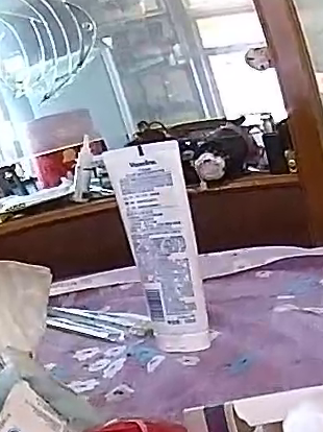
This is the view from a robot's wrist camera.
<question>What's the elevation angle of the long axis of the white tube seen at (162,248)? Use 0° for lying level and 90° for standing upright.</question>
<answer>84°.</answer>
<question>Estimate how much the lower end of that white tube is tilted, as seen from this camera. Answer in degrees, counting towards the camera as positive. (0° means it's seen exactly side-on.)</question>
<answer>-3</answer>
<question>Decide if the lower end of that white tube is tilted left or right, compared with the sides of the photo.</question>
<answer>Right.</answer>
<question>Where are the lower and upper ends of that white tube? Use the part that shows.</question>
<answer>(185,354) and (136,143)</answer>
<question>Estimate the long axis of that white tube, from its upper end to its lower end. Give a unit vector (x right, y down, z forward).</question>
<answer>(0.19, 0.98, 0.00)</answer>
